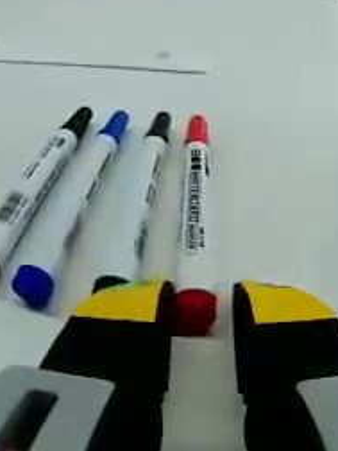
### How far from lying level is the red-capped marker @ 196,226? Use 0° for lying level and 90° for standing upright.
0°.

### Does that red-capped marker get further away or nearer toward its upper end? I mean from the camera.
Further away.

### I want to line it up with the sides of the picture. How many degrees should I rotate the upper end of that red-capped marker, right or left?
0°.

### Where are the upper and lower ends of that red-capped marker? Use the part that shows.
196,115 and 196,335

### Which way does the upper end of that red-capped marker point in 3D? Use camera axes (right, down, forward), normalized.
x=0.06, y=-0.69, z=0.72

